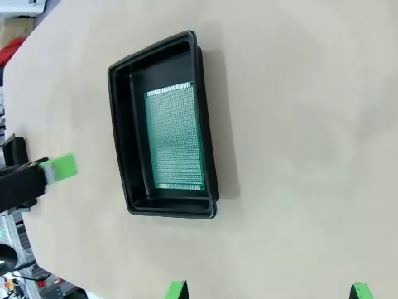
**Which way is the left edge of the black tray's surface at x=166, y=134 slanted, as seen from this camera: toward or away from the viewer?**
Away from the viewer

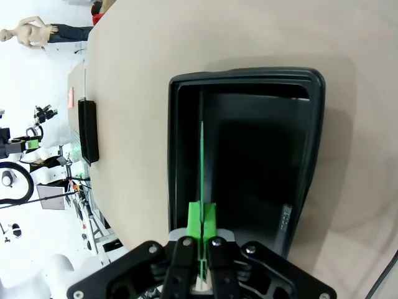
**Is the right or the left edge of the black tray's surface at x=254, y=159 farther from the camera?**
The left edge

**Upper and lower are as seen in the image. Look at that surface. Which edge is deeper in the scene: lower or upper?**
The lower edge

